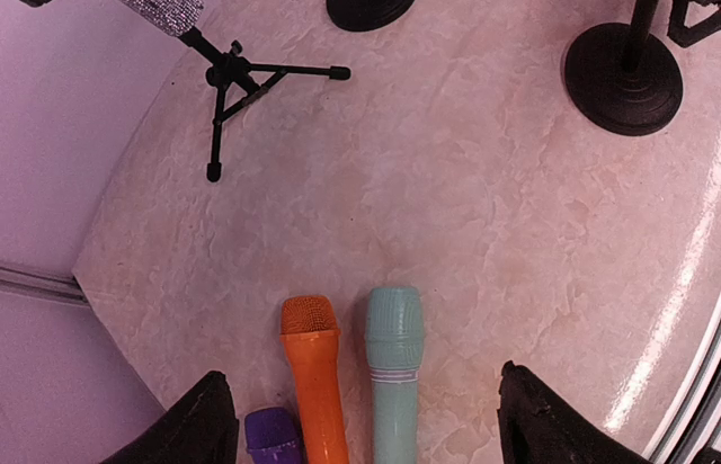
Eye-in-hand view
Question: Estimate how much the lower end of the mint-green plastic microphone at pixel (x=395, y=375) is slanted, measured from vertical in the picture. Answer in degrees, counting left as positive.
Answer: -1

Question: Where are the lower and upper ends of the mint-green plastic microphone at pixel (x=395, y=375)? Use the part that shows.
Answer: (x=396, y=463) and (x=393, y=287)

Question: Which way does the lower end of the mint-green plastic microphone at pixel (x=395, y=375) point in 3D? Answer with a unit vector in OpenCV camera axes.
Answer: (0.02, 0.99, -0.13)

